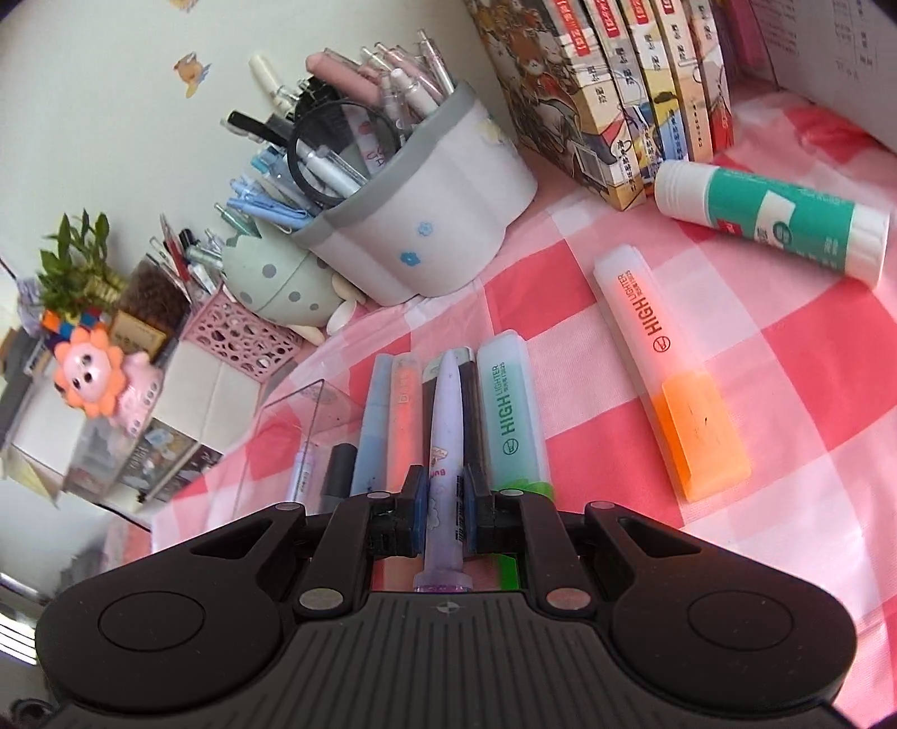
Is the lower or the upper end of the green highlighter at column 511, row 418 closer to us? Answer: The lower end.
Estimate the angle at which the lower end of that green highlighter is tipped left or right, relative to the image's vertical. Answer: Right by 8°.
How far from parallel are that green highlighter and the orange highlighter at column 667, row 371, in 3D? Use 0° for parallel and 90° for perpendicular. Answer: 3°.
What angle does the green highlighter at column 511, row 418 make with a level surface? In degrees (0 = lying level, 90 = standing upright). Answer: 0°.
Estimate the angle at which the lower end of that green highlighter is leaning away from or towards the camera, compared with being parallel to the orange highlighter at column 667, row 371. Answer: Away from the camera by 2°.
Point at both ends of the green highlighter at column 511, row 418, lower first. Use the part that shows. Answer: column 521, row 504 and column 498, row 332
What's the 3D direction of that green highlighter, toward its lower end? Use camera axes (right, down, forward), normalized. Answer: (0.04, 0.78, -0.63)
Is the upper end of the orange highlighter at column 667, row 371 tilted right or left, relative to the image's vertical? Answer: Left.
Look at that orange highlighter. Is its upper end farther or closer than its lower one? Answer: Farther.
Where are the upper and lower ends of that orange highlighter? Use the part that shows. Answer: column 604, row 255 and column 718, row 493
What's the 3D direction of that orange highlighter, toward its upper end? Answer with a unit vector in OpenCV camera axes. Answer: (-0.08, -0.75, 0.66)
